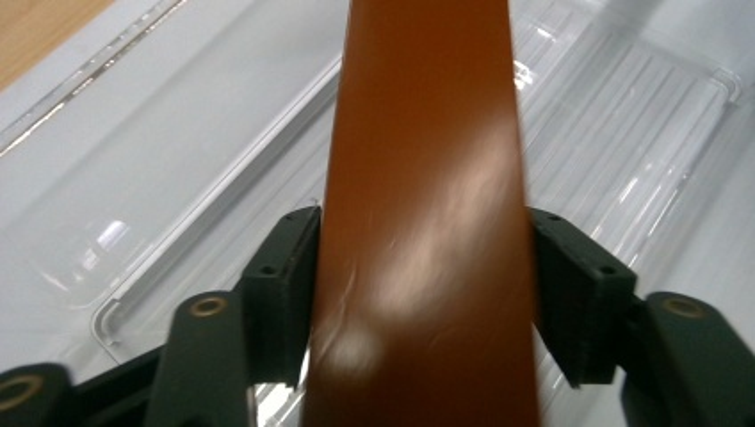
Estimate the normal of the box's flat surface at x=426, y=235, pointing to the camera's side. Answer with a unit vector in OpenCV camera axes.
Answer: (-0.02, -0.33, -0.94)
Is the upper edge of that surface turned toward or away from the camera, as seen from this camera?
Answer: Away from the camera
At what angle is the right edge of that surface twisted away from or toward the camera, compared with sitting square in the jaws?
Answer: 1 degree toward the camera
